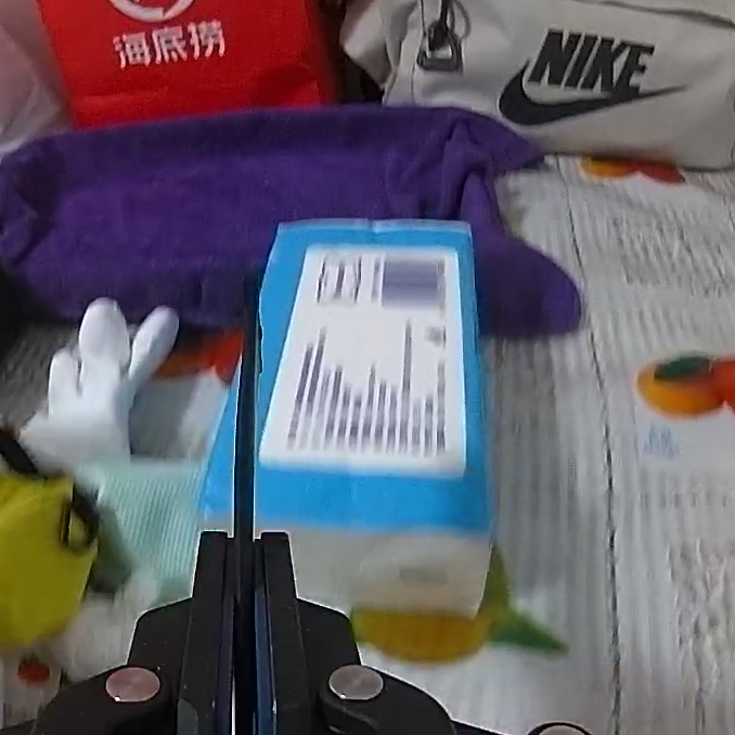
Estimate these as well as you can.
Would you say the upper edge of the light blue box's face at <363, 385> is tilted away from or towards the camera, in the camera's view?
away from the camera
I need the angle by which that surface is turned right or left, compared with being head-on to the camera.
3 degrees left
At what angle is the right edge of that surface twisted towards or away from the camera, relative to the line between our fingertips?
10 degrees towards the camera
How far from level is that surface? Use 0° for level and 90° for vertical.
2 degrees
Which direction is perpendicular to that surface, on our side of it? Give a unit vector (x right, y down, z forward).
[-0.03, -0.71, -0.71]
